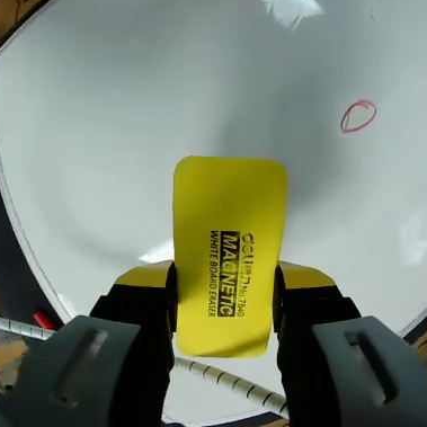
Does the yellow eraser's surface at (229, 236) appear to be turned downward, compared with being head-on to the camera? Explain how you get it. Normal (right, down, forward): [-0.01, 0.12, -0.99]
Result: yes
